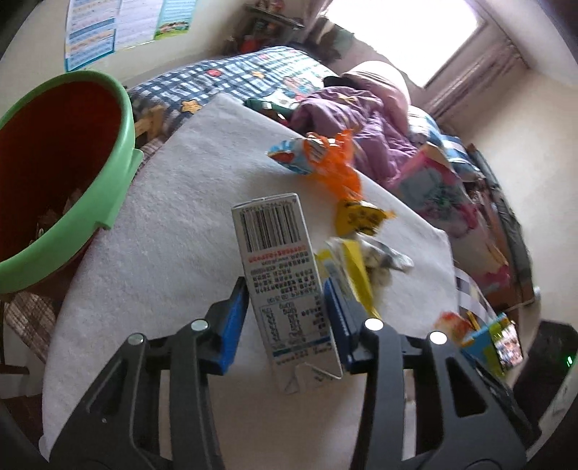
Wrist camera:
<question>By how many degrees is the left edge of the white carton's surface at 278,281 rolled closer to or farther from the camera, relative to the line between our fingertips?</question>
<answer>4 deg closer to the camera.</answer>
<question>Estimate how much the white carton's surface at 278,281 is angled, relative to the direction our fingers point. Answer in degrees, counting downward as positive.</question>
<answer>-29</answer>
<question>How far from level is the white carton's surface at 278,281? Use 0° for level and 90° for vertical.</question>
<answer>27 deg.</answer>
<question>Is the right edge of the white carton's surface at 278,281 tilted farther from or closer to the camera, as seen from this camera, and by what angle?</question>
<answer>2 deg farther from the camera.</answer>
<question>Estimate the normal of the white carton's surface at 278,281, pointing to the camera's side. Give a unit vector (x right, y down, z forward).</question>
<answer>x=0.09, y=-0.20, z=-0.98</answer>
